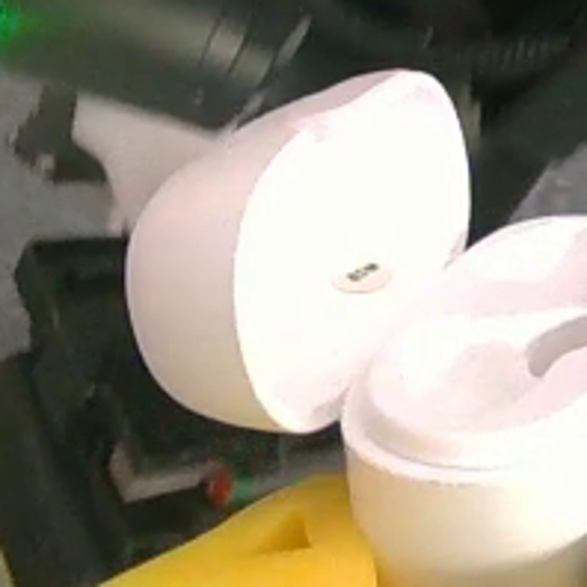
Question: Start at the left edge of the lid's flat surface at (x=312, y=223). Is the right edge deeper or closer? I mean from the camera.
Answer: Deeper

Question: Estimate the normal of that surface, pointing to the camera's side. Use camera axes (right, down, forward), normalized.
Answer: x=0.86, y=-0.03, z=-0.51

